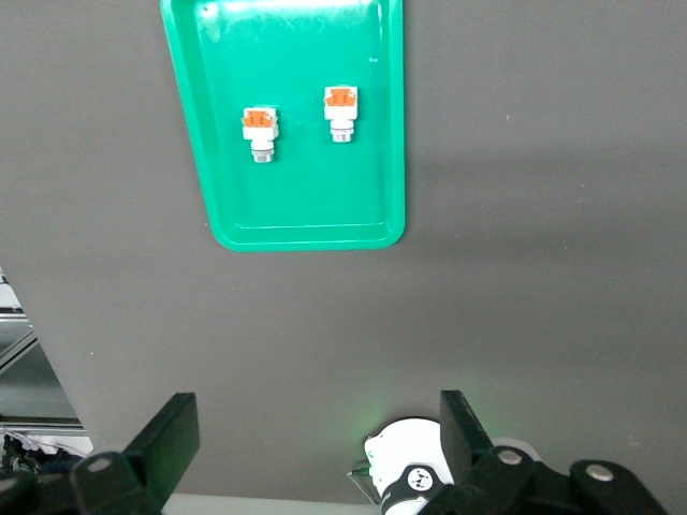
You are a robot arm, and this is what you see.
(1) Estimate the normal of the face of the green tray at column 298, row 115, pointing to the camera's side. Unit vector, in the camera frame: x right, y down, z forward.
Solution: (-0.11, 0.44, -0.89)
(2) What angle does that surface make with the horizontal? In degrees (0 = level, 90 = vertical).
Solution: 0 deg
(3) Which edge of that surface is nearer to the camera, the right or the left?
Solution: right
